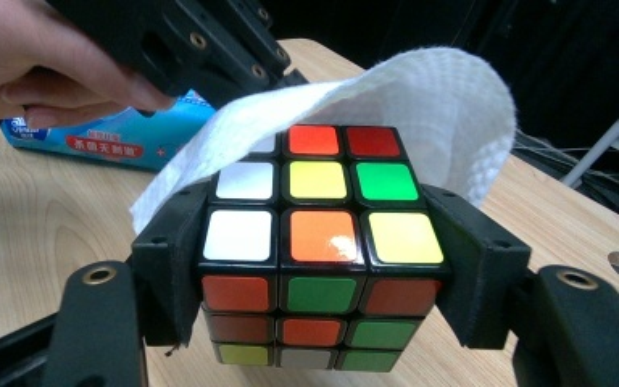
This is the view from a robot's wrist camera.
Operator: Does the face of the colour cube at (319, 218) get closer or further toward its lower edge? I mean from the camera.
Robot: closer
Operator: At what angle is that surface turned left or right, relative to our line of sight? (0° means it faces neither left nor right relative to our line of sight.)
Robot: 7 degrees right
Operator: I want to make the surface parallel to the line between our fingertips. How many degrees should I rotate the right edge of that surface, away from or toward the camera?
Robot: 0 degrees
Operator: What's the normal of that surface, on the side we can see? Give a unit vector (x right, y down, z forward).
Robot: x=0.07, y=-0.64, z=-0.76
